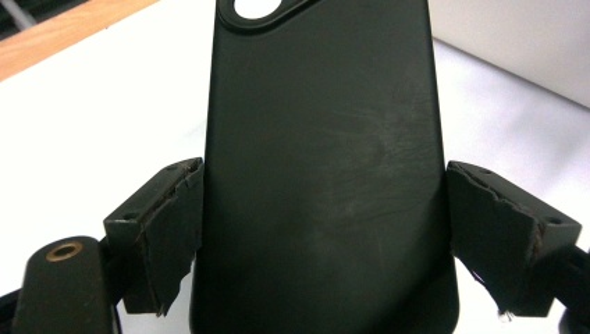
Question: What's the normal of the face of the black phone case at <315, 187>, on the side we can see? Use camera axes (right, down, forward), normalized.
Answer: [-0.05, -0.18, -0.98]

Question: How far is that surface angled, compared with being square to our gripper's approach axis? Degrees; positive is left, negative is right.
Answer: 3

